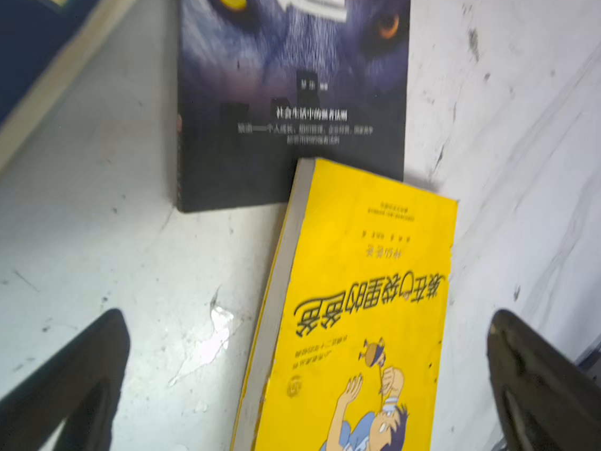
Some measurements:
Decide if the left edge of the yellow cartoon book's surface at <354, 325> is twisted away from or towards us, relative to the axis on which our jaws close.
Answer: Towards us
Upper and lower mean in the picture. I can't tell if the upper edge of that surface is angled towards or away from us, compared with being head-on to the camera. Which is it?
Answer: Towards us
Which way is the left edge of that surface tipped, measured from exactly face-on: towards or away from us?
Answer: Towards us
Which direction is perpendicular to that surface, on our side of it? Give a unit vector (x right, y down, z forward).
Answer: x=0.58, y=0.22, z=-0.78
